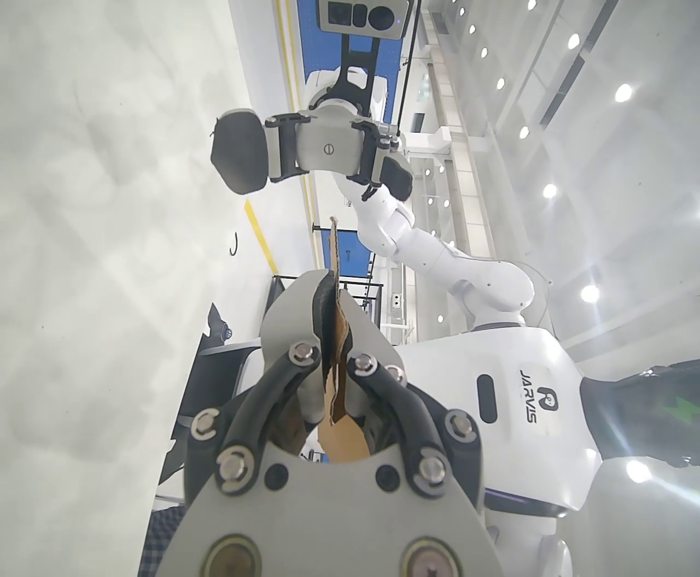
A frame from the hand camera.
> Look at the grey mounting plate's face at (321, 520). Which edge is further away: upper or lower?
The upper edge.
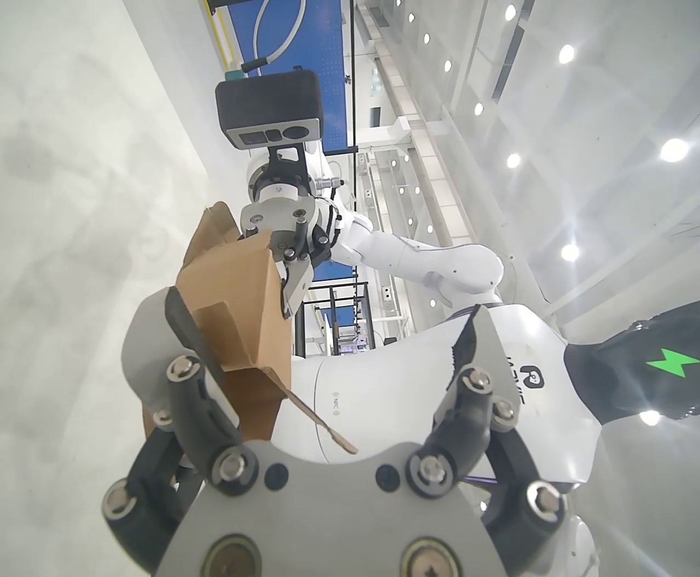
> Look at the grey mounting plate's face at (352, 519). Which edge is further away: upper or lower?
The upper edge.
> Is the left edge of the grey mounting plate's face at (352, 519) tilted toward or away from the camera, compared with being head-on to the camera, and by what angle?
Away from the camera by 3°.
